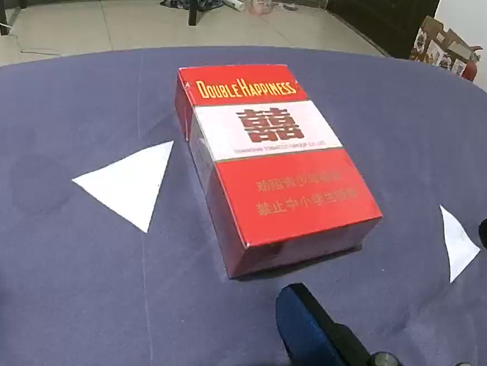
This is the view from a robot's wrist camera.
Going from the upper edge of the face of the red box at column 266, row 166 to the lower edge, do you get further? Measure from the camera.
Nope
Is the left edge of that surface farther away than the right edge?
Nope
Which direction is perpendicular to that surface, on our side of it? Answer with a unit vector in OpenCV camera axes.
(0.22, -0.62, -0.76)
